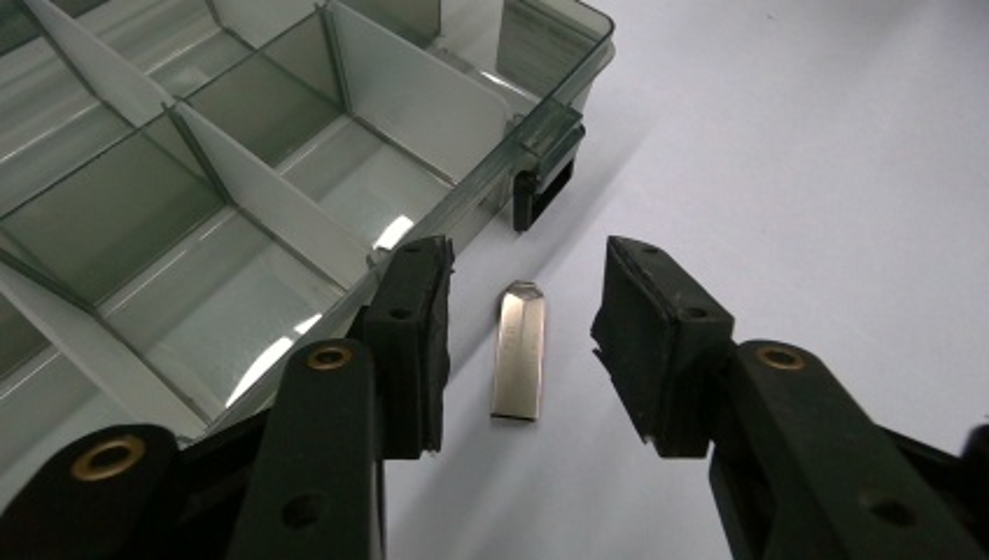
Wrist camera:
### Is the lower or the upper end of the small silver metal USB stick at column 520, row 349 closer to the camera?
lower

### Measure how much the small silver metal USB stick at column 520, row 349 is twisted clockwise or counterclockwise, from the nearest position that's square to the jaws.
CW by 8°

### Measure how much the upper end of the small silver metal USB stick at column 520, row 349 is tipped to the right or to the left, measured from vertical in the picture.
right by 5°

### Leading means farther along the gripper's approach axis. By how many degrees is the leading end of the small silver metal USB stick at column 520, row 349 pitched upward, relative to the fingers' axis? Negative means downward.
46

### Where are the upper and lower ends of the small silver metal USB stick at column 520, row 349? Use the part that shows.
column 525, row 281 and column 514, row 419

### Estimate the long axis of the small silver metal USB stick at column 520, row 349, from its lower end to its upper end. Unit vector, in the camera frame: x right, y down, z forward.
x=0.10, y=-0.89, z=0.45

